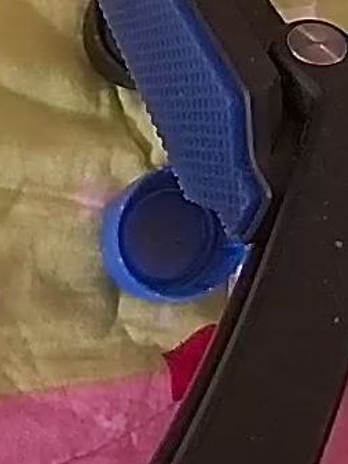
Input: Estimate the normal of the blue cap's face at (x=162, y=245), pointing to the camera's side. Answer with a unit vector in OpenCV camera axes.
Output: (0.51, -0.02, -0.86)
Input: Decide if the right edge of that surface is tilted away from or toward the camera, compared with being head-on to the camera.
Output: away from the camera
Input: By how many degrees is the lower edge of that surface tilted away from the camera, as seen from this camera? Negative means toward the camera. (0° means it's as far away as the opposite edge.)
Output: 0
